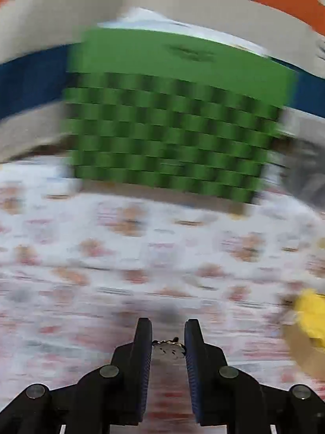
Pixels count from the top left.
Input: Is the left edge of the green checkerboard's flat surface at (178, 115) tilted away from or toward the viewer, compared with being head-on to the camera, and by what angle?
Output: toward by 4 degrees
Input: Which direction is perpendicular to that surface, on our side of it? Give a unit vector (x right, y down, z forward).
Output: [0.00, 0.46, -0.89]
